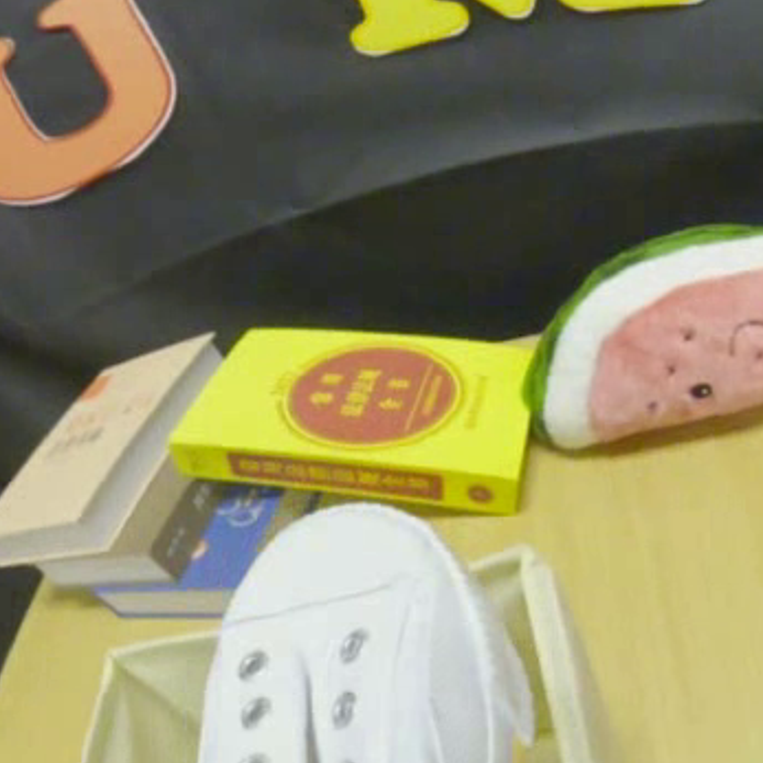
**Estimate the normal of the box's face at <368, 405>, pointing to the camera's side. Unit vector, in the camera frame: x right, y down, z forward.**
x=-0.08, y=-0.78, z=-0.62

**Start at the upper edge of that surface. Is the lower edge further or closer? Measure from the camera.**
Closer

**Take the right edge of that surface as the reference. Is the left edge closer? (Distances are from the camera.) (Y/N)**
N

